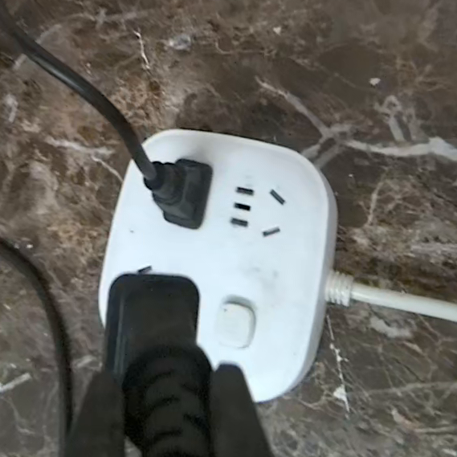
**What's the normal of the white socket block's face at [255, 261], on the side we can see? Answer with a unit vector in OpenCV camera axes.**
(-0.30, -0.09, -0.95)

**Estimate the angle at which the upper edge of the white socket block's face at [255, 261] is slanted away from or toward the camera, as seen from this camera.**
2 deg away

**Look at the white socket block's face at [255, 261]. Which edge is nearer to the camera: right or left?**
right

